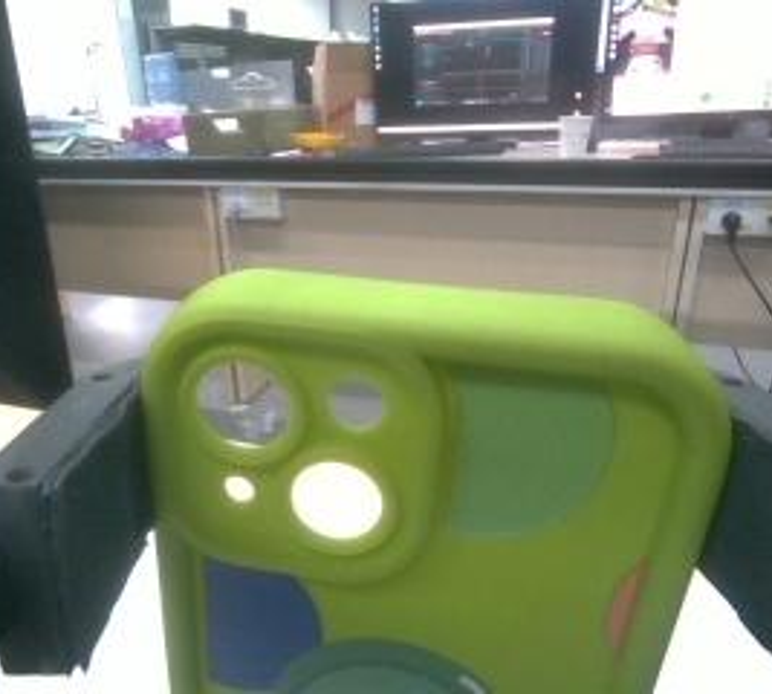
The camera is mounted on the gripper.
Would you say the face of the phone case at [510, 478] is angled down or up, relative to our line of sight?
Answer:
Down.
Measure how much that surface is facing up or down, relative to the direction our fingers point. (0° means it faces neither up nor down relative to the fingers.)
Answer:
Up by 2°.
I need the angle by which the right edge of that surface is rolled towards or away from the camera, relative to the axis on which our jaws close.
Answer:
Towards by 6°.
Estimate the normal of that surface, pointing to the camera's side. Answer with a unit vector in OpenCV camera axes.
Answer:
(-0.05, 0.26, -0.96)
